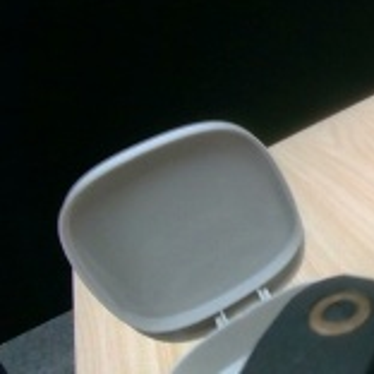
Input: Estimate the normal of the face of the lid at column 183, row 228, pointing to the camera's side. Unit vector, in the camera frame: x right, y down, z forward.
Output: (0.17, 0.35, -0.92)
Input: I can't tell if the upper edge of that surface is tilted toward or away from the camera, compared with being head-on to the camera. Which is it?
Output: toward
